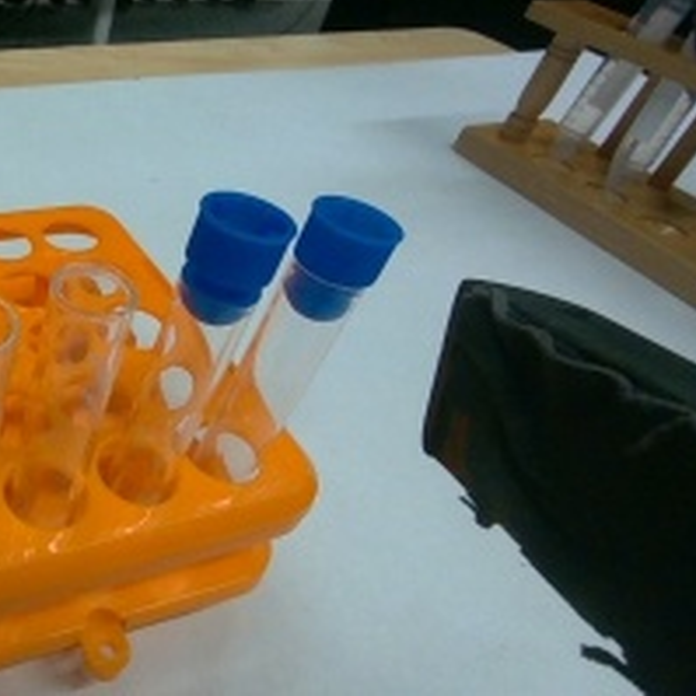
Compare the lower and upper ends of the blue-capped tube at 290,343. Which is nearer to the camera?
Upper
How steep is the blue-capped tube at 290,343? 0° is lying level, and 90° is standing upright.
86°
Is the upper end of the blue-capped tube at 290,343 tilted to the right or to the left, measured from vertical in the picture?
Right
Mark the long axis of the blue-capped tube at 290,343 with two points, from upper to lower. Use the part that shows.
372,206 and 212,475
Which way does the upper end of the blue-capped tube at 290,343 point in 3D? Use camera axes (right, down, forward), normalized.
[0.44, -0.71, -0.55]
